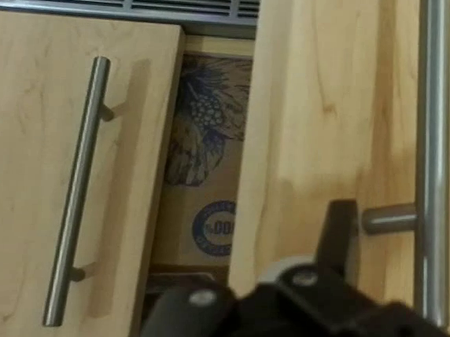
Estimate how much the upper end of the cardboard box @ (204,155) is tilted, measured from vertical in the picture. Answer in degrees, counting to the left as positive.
-8
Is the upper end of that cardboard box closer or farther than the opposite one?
Farther
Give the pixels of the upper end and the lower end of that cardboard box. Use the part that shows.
(219,36) and (188,274)
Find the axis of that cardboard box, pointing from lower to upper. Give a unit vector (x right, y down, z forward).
x=0.11, y=-0.94, z=0.31
